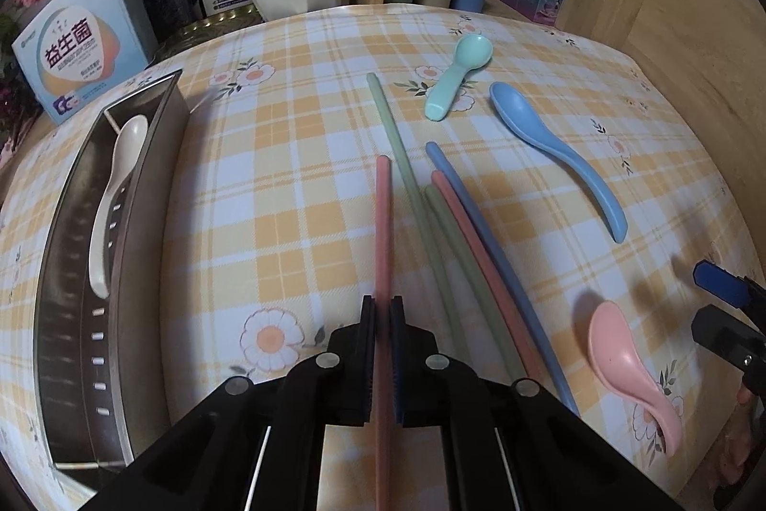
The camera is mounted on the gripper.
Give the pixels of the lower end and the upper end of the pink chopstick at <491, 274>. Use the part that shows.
<539, 381> and <434, 170>
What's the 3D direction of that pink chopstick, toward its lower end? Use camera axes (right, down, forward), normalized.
x=0.36, y=0.87, z=-0.33
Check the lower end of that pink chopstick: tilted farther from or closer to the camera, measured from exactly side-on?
Closer
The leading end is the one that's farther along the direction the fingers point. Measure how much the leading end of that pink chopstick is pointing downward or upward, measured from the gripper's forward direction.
Up by 48°
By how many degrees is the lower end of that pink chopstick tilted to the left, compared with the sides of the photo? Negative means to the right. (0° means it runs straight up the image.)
-26
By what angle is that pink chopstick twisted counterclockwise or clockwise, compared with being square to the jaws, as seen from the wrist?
CCW by 27°
